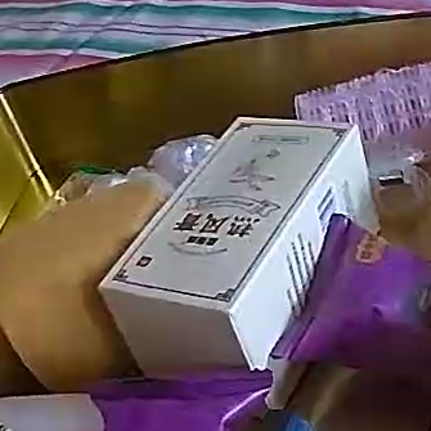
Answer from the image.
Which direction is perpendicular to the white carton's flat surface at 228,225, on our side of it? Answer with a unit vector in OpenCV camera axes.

(-0.30, -0.78, -0.56)

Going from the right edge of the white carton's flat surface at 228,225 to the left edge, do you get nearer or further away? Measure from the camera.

further away

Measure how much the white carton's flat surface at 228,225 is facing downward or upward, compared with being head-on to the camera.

53° up

